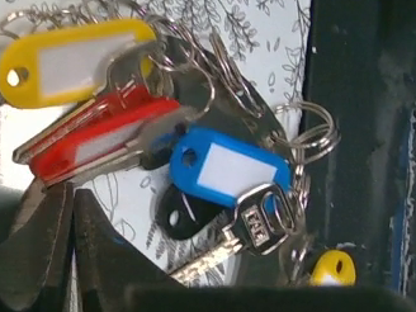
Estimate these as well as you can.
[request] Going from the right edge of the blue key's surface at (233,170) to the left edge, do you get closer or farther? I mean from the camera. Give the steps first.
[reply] Normal (right, down, forward): [0.61, 0.18, -0.77]
Result: Closer
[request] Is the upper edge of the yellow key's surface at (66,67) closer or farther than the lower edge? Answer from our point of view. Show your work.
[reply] Normal (right, down, forward): [0.59, 0.43, -0.69]
Result: Closer
